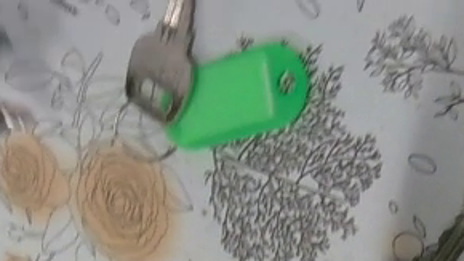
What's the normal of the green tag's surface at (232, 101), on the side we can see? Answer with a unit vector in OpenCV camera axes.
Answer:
[-0.54, -0.09, -0.84]
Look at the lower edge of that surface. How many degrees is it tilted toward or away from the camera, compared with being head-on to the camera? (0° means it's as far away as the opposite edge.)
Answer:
Toward the camera by 9°.
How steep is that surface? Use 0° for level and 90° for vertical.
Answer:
4°.
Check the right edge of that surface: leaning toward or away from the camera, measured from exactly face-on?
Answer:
Toward the camera.
